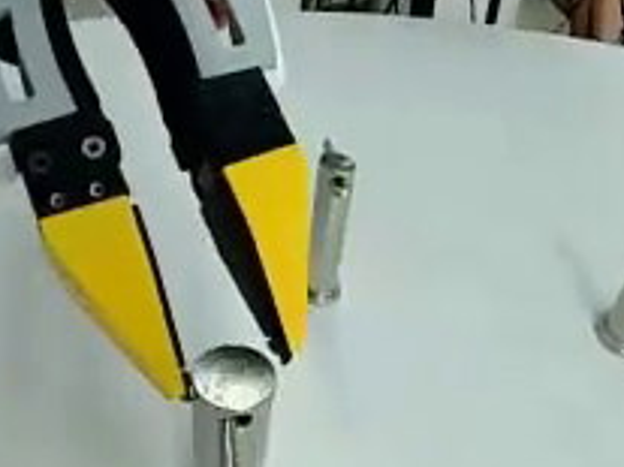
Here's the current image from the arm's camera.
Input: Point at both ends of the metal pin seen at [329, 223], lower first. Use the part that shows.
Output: [320, 306] and [338, 141]
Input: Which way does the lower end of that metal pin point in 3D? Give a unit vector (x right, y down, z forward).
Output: [-0.08, 0.80, 0.60]
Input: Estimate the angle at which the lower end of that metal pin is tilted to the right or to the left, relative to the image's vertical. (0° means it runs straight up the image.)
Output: Left by 6°.
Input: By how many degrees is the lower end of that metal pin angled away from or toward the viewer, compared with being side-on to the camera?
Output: Away by 36°.
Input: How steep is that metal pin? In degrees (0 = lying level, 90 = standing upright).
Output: 88°.
